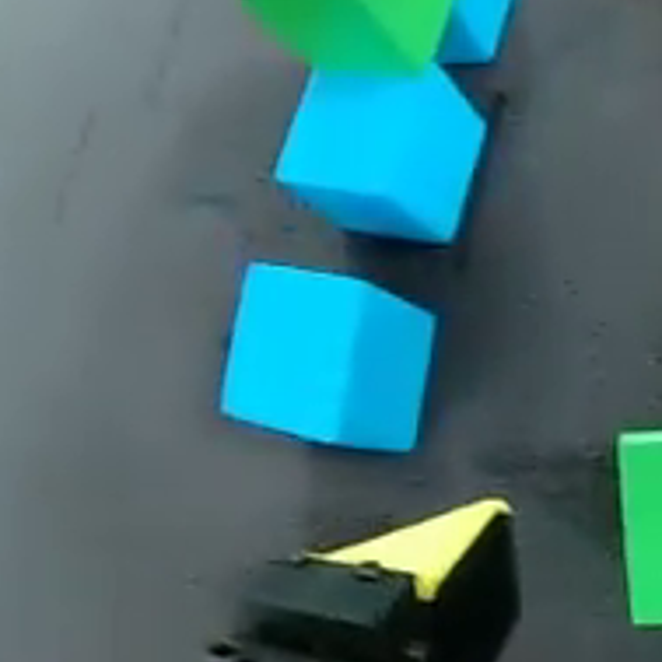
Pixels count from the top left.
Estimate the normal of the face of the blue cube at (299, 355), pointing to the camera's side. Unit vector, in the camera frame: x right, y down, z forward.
x=-0.53, y=-0.22, z=-0.82
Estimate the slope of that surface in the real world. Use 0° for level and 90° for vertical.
3 deg
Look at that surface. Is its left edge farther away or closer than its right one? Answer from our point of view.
farther away
